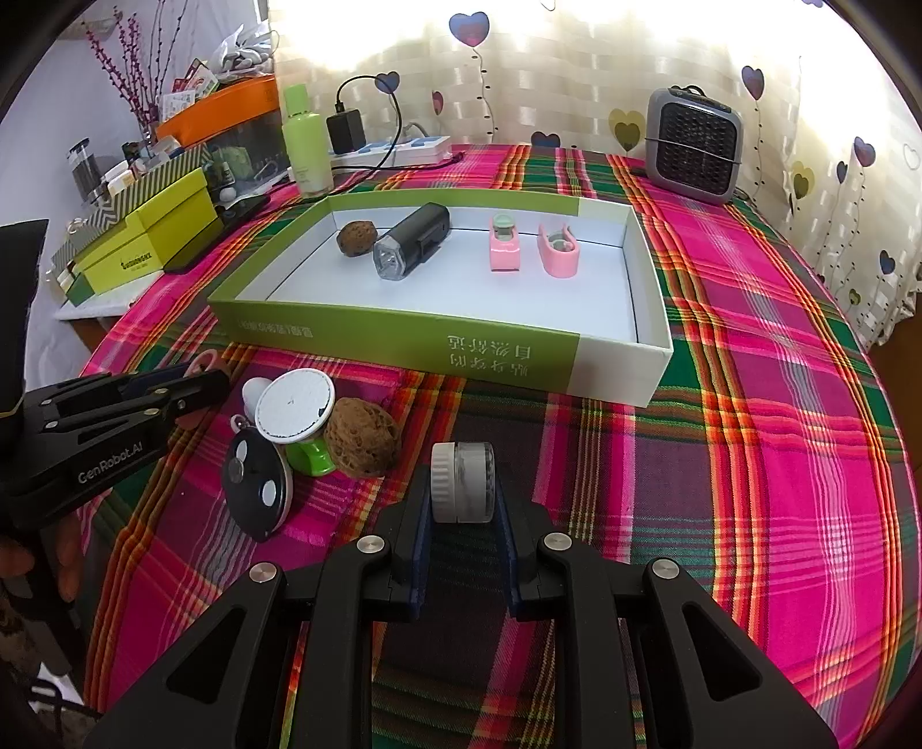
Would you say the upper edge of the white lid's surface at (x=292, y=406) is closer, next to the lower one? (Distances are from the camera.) No.
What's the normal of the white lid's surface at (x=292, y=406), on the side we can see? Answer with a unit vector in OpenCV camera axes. (-0.06, -0.64, -0.76)
